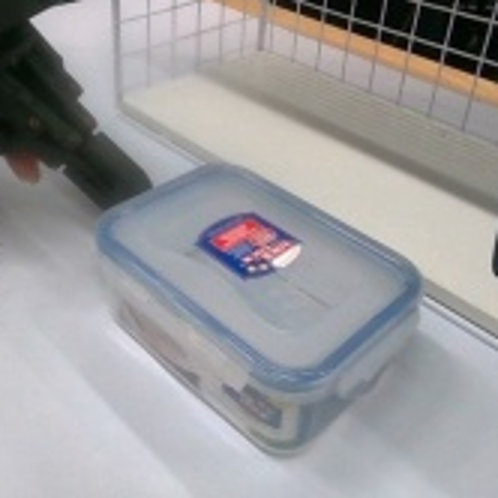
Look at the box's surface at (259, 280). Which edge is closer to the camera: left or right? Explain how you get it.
Normal (right, down, forward): x=0.08, y=-0.77, z=-0.64
Result: left
